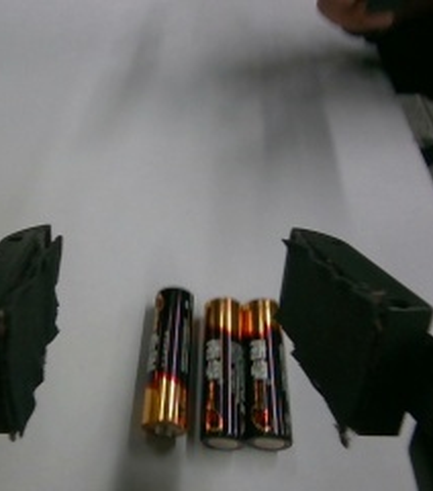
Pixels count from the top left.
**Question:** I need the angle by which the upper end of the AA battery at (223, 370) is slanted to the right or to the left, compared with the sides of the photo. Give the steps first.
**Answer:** Ends: upper (221, 299); lower (224, 448)
Result: 1° left.

